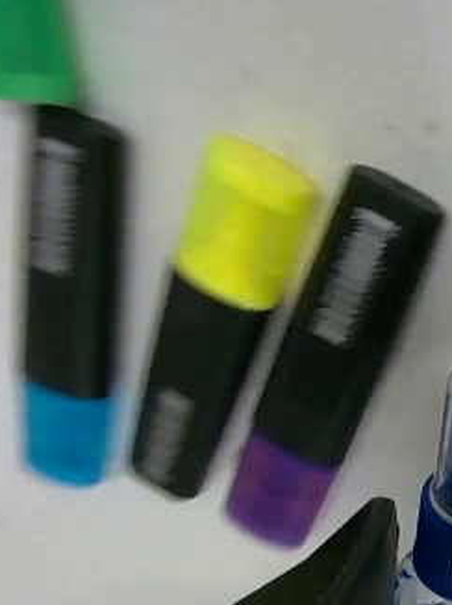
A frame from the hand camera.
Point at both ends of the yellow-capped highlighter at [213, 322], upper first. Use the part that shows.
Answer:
[266, 150] and [161, 492]
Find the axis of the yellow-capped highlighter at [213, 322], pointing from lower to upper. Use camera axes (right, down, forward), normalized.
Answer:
x=0.26, y=-0.80, z=-0.54
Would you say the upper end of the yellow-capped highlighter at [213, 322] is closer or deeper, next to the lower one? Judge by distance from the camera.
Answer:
Closer
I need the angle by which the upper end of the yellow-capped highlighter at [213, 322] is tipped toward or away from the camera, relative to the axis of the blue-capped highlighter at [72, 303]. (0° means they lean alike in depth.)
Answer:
8 degrees toward the camera
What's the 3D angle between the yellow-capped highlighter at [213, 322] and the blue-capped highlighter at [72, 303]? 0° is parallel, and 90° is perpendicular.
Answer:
9 degrees
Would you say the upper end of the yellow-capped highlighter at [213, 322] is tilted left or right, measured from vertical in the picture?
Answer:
Right
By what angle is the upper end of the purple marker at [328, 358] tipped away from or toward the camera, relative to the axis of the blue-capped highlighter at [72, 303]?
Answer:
2 degrees toward the camera
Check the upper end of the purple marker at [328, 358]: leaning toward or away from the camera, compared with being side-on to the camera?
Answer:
Toward the camera
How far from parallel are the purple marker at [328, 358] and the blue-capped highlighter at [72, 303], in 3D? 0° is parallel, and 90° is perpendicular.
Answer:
7 degrees
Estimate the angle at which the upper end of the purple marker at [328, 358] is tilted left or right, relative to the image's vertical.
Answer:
23 degrees right
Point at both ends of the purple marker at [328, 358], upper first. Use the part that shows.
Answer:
[402, 182] and [254, 535]
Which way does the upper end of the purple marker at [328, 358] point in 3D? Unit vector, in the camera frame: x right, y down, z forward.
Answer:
x=0.28, y=-0.84, z=-0.47
